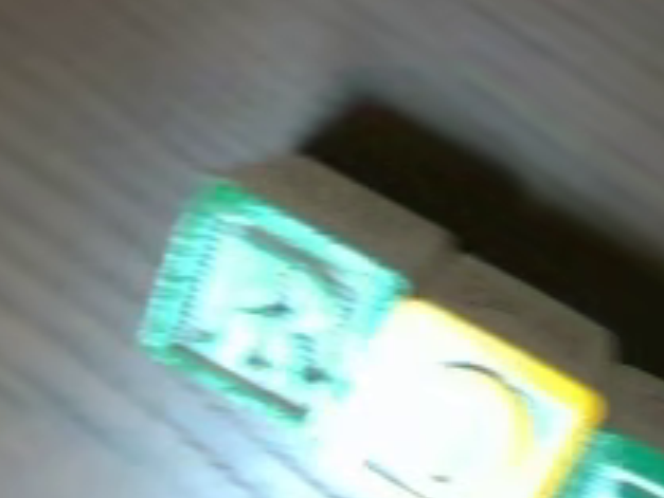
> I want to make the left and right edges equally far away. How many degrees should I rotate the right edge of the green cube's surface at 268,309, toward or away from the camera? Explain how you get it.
Normal (right, down, forward): x=-0.31, y=0.18, z=-0.93
Result: Turn it away from the camera by 22°
